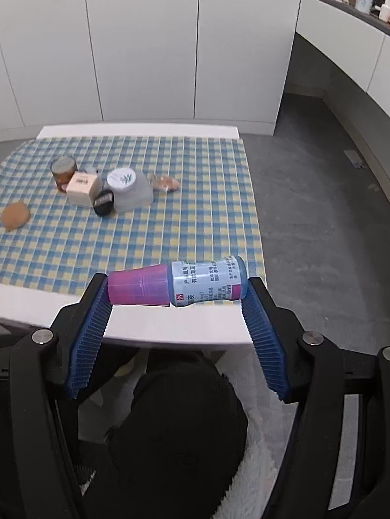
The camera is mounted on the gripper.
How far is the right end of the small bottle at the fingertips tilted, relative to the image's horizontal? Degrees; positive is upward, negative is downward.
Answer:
5
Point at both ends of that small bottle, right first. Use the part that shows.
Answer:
column 247, row 277 and column 108, row 290
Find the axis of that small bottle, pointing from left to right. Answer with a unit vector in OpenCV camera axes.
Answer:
[0.99, -0.10, 0.05]
